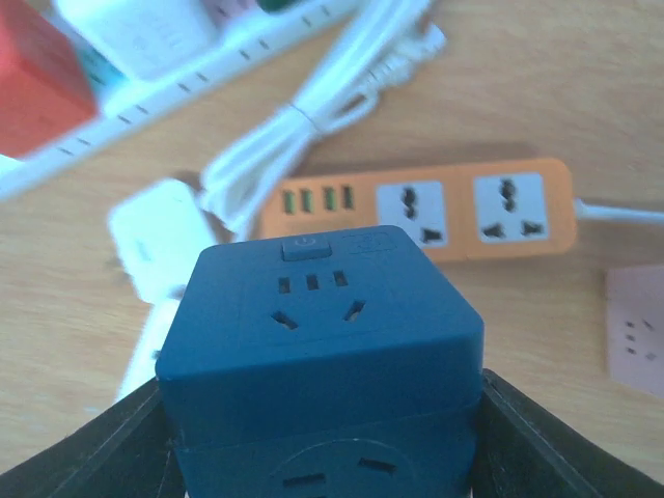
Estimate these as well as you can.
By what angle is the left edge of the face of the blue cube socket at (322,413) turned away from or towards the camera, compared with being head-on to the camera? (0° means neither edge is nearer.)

Towards by 9°.

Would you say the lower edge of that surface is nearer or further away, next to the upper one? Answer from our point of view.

Further away.

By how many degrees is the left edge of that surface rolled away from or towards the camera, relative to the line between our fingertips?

Towards by 8°.

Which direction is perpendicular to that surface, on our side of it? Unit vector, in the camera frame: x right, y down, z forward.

[0.13, 0.32, -0.94]

